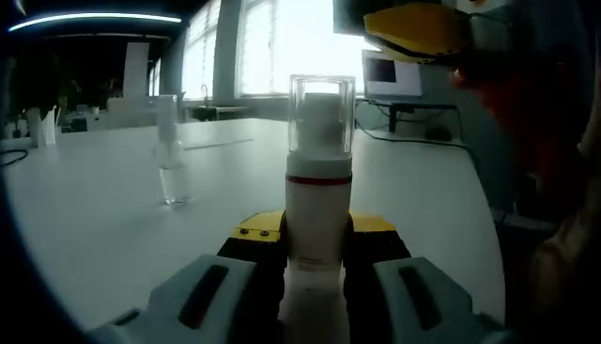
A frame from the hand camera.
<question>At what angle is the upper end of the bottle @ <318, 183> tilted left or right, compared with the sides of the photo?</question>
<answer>2° right</answer>
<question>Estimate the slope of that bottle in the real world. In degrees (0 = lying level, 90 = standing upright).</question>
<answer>87°</answer>
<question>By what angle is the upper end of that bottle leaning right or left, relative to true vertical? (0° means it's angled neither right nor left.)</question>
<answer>1° right</answer>
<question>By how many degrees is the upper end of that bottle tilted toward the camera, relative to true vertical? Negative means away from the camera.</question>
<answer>-3</answer>
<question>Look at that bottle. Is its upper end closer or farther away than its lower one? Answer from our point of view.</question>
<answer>Closer</answer>
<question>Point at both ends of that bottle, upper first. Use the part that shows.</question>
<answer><320, 75> and <313, 289></answer>
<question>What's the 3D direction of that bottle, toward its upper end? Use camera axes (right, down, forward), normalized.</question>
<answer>[0.01, -0.96, -0.28]</answer>
